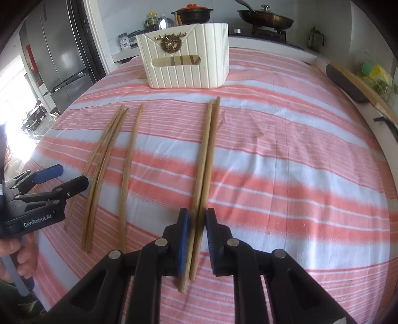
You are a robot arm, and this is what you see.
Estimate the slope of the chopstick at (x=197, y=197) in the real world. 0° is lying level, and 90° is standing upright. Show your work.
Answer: Ends: upper (x=210, y=101); lower (x=182, y=292)
Axis, lower to upper (right, down, forward): x=0.12, y=-0.80, z=0.59
Up: x=-0.09, y=-0.60, z=-0.80
Result: 0 deg.
